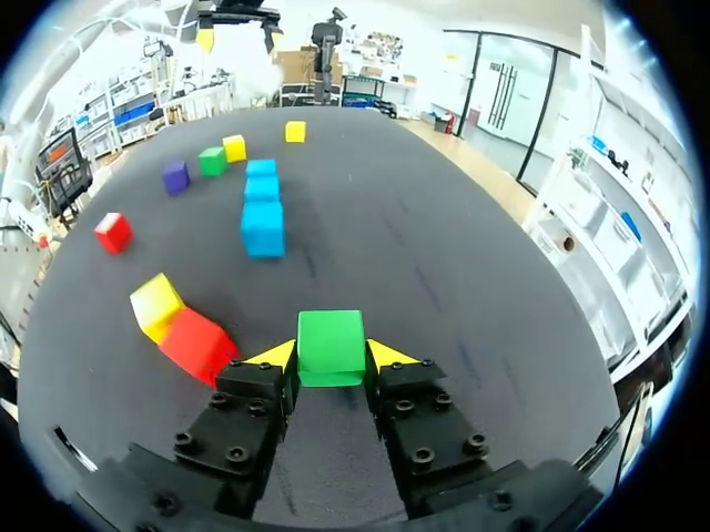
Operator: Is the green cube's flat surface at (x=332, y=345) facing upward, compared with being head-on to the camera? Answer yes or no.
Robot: yes
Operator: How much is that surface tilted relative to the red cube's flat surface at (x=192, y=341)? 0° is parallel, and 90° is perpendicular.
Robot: 5 deg
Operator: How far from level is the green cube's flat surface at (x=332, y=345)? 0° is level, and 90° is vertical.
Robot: 4 deg
